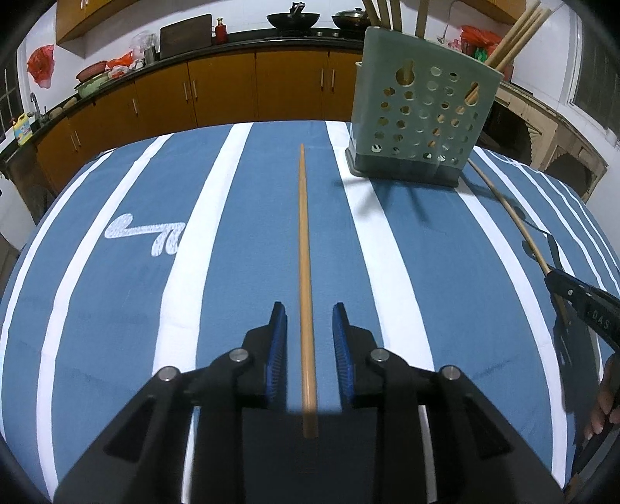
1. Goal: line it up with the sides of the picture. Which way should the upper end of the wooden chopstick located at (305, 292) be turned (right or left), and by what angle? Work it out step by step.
Ends: upper (301, 144); lower (311, 438)
Result: Turn it right by 2°.
